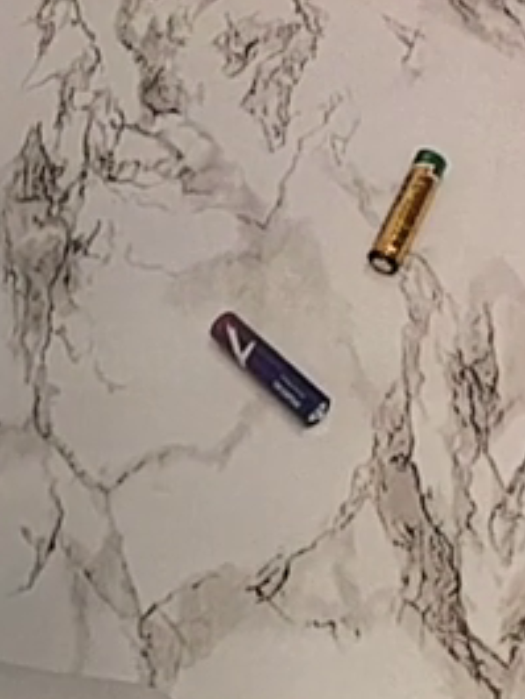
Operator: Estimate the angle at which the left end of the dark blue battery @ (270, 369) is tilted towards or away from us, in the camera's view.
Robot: Away by 25 degrees.
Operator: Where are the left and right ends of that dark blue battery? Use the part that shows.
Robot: (215, 320) and (324, 419)
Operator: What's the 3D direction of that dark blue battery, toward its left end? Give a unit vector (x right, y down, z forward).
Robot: [-0.68, -0.59, 0.44]
